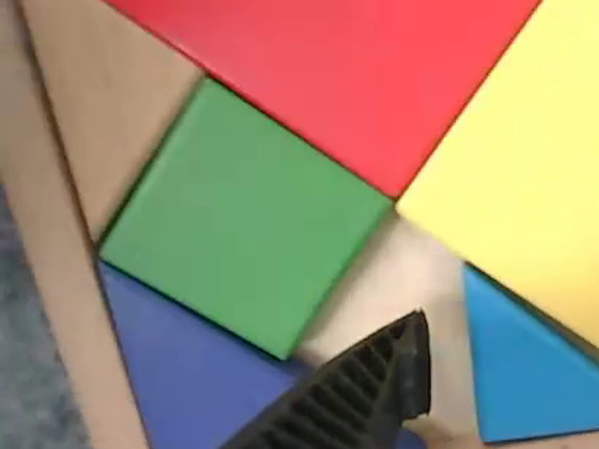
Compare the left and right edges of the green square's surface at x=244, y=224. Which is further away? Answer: left
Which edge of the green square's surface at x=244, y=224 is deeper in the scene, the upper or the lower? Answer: lower
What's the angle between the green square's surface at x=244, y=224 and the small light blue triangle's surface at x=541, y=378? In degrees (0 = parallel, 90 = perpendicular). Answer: 1°
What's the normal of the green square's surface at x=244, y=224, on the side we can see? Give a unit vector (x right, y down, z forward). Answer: (-0.22, 0.18, -0.96)
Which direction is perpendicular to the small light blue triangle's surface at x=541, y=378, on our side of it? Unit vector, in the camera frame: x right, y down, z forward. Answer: (-0.22, 0.17, -0.96)
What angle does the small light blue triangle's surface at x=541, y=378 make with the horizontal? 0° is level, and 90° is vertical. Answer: 2°
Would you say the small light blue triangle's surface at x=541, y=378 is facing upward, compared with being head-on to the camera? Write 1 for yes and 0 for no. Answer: 0
